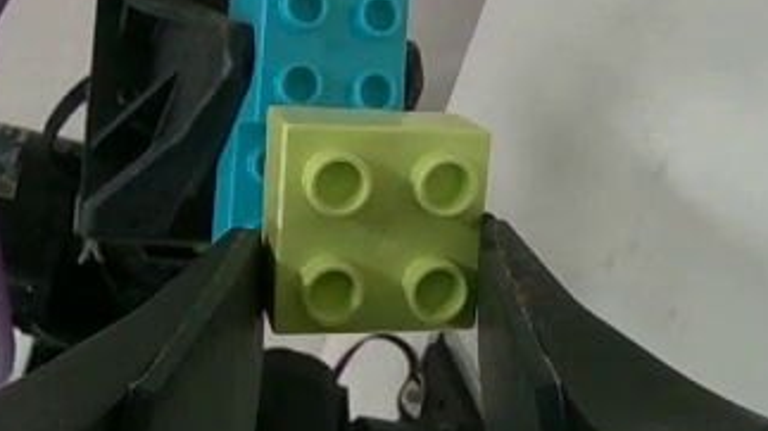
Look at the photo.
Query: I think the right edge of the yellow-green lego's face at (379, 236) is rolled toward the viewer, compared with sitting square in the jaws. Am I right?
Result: Nope
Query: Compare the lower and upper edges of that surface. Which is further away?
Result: The lower edge
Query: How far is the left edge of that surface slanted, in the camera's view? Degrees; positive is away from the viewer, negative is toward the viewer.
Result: -8
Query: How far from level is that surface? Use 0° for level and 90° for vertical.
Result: 83 degrees
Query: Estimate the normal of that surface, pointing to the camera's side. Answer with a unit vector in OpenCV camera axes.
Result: (0.14, 0.14, -0.98)
